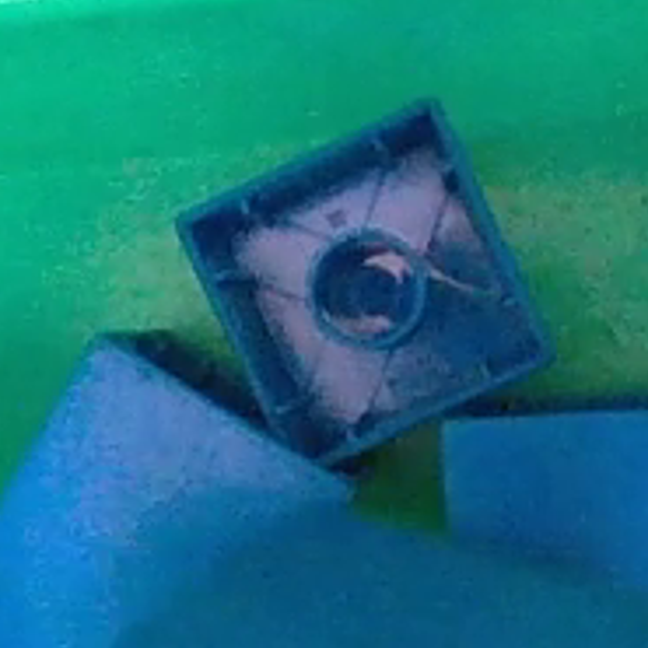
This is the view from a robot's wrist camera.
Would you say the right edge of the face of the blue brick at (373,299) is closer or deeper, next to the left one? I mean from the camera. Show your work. Normal (right, down, forward): (-0.23, -0.05, -0.97)
Result: closer
